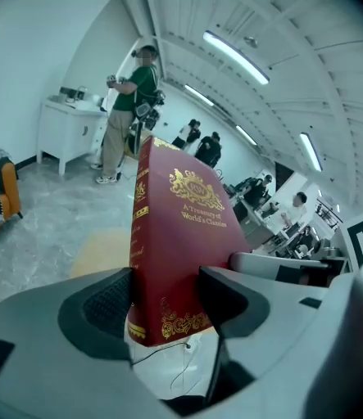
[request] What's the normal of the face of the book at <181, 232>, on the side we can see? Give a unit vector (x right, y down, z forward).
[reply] x=0.61, y=-0.44, z=-0.66
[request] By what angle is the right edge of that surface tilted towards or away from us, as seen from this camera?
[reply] 40 deg away.
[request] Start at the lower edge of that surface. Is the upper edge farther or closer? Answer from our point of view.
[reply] Farther.
